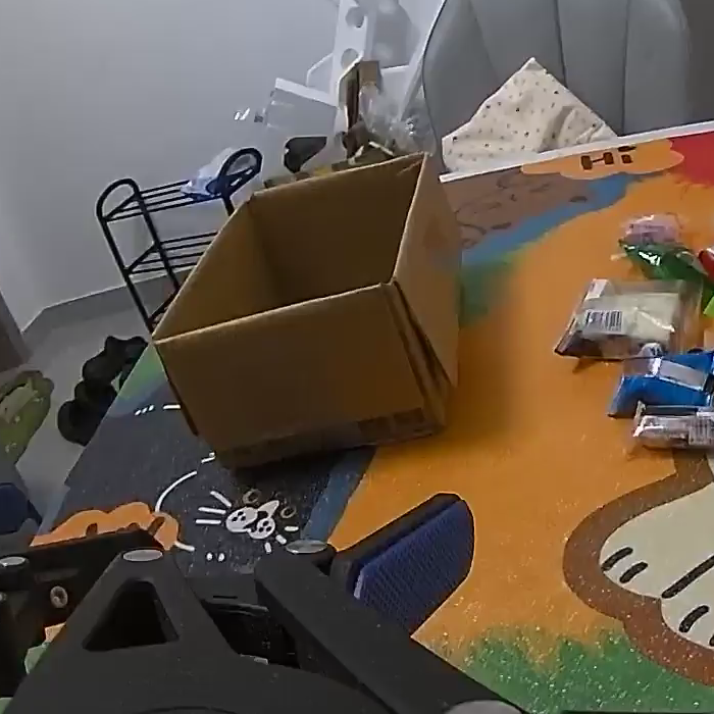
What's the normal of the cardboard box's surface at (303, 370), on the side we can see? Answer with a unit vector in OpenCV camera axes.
x=-0.19, y=0.52, z=-0.83
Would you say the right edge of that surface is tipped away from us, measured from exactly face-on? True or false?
false
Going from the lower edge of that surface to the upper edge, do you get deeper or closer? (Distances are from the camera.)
closer
